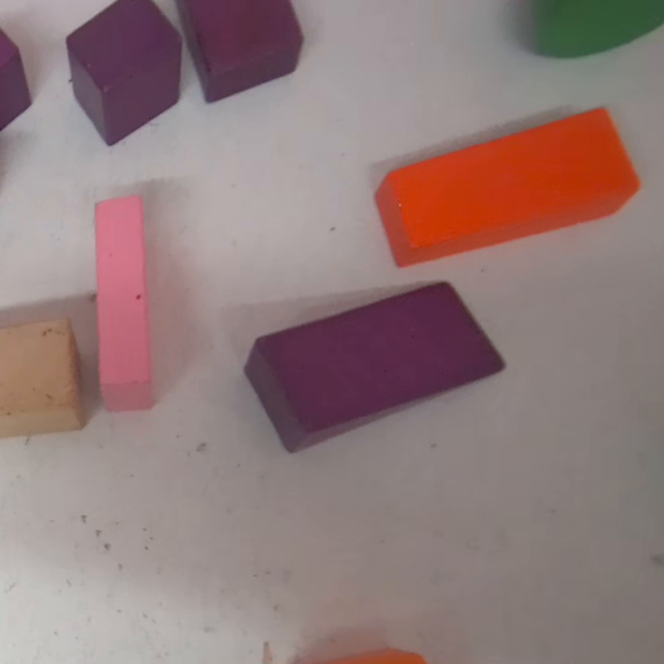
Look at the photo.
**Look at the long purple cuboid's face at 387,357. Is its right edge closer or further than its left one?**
Further.

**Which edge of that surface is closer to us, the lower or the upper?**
Lower.

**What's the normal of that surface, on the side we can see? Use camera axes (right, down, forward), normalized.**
(0.45, -0.42, -0.79)

